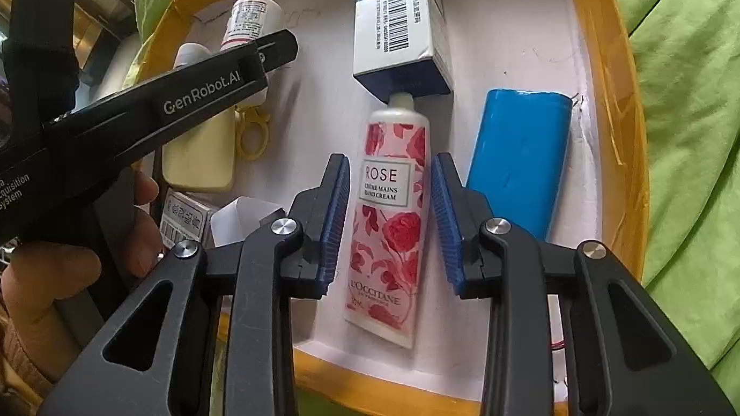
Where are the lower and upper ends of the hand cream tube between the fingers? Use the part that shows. (376, 346) and (401, 92)
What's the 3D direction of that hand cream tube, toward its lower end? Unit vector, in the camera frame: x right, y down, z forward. x=-0.09, y=0.98, z=0.18
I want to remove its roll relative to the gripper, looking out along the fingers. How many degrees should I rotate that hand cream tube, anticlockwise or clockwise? Turn it anticlockwise by 6 degrees.
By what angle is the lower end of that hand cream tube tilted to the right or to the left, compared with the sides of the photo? Left by 6 degrees.
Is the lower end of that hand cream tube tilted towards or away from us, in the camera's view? Away.
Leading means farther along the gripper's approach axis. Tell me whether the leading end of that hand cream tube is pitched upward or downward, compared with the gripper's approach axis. Up.
